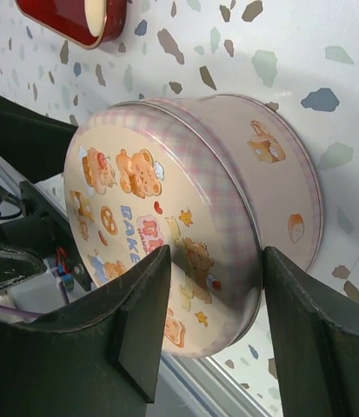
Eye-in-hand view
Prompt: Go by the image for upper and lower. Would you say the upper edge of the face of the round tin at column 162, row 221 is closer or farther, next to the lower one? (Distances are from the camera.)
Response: Closer.

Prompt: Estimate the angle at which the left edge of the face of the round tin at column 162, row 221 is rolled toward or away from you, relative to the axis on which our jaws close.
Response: 40° away from me.

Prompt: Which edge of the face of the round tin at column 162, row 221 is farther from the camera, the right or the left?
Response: The left edge.

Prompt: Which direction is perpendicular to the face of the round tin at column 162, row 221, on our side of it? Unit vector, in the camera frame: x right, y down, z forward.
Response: x=-0.71, y=0.30, z=-0.63

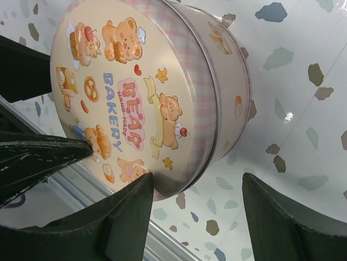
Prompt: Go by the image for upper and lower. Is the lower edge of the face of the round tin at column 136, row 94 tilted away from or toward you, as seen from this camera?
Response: Away from me.

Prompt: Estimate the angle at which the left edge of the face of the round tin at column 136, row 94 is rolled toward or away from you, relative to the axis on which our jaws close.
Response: 30° away from me.

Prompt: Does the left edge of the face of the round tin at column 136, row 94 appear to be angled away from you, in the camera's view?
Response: Yes.

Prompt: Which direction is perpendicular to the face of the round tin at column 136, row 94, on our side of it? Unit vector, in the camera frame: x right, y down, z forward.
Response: x=-0.58, y=0.26, z=-0.77

